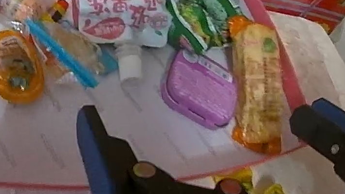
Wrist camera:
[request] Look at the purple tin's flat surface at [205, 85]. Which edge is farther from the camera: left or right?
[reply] right
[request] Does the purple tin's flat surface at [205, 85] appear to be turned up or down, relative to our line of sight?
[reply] up
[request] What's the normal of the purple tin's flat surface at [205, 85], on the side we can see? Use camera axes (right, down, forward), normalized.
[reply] [0.47, -0.40, -0.79]
